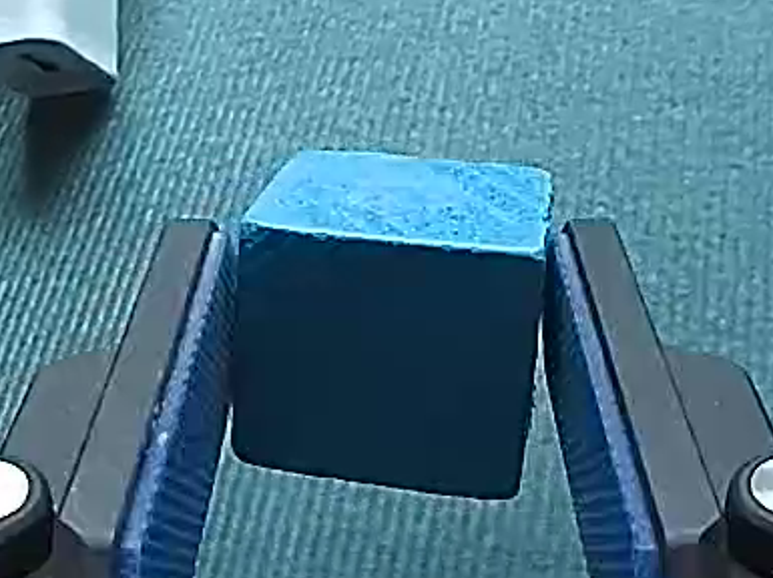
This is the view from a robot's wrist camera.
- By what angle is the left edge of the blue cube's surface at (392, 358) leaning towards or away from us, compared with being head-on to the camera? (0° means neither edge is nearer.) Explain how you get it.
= Normal (right, down, forward): (-0.13, 0.42, -0.90)
Result: 8 degrees away from us
